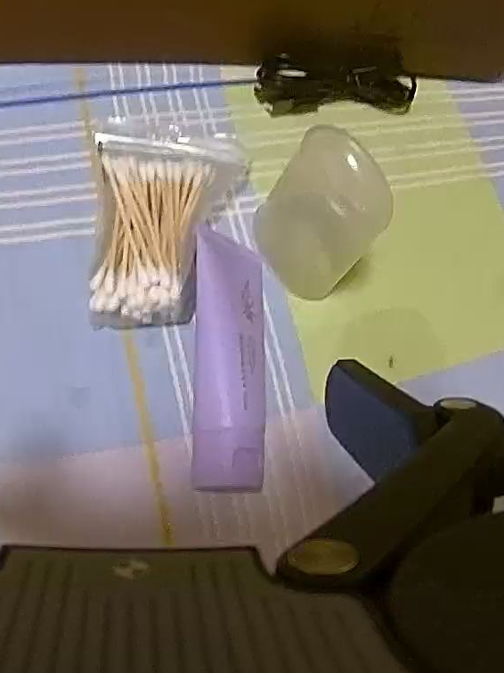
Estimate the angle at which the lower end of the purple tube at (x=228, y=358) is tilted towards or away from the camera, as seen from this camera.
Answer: Towards by 16°.
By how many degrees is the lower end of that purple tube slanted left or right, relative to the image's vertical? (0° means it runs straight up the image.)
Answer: 0°.
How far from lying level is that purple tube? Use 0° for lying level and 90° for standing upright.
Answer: 3°.
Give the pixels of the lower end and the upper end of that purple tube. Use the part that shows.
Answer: (x=226, y=490) and (x=226, y=225)
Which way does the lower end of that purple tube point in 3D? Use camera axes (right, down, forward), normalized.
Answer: x=0.02, y=0.95, z=-0.30
